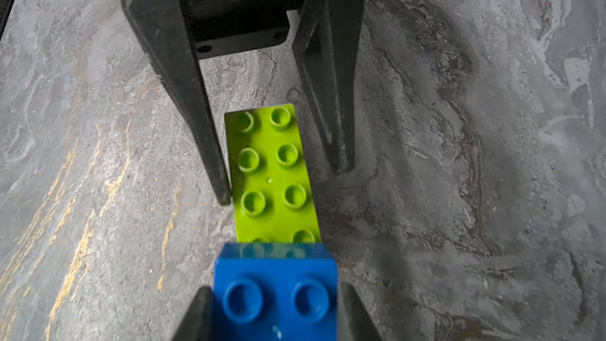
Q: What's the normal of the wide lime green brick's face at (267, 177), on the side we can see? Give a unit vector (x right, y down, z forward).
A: x=0.06, y=-0.28, z=-0.96
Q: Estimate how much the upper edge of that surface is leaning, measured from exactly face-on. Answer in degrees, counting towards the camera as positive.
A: -15
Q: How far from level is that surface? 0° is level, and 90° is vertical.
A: 2 deg
